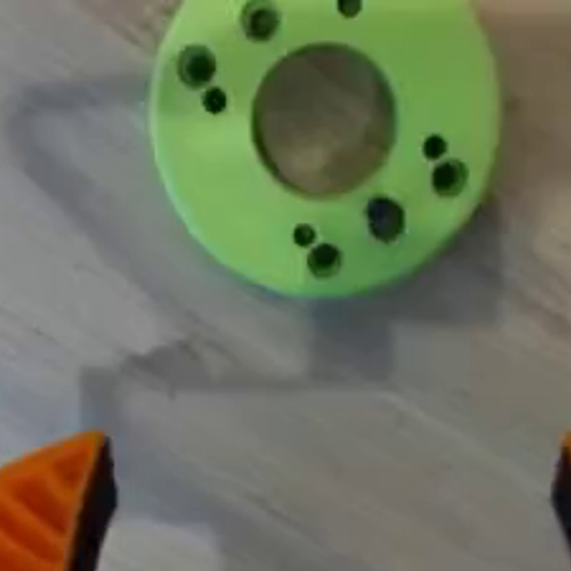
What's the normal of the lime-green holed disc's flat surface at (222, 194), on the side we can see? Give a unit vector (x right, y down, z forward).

(0.01, 0.20, -0.98)

